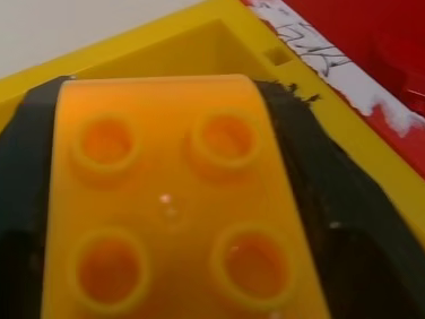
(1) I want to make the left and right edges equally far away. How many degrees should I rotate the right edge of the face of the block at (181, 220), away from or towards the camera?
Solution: Turn it 9 degrees towards the camera
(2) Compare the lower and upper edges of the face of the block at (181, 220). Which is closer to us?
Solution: Lower
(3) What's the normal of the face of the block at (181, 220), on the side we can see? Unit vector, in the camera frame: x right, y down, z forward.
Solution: x=0.22, y=-0.28, z=-0.93
